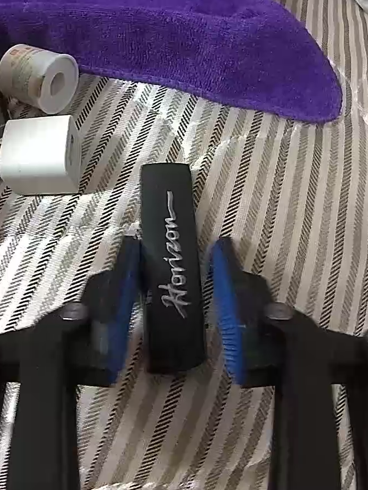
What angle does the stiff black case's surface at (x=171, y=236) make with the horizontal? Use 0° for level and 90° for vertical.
3°
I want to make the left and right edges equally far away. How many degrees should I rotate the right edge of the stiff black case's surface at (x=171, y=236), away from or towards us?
0°
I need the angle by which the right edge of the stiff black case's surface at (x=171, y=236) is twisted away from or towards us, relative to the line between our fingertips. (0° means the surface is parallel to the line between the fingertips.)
away from us by 1°
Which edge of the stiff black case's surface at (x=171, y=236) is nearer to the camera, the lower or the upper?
the lower edge
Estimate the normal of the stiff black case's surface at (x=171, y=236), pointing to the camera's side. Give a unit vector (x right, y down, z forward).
(0.04, -0.32, -0.95)
